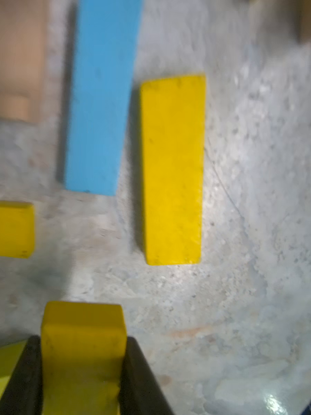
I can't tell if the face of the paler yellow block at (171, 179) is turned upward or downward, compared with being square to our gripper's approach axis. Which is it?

up

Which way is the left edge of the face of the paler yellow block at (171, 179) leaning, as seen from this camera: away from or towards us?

towards

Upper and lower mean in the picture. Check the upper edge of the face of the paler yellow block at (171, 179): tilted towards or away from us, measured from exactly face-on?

towards

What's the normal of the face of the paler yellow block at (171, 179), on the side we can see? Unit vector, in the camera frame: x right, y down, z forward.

[0.22, 0.28, -0.93]

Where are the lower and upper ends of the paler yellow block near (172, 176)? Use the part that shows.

(171, 266) and (174, 76)

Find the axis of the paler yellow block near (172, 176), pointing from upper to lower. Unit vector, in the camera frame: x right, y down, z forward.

[0.00, 0.96, 0.28]

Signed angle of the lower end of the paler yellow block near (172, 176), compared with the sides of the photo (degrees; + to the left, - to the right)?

1

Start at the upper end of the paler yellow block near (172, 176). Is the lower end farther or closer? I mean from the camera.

farther

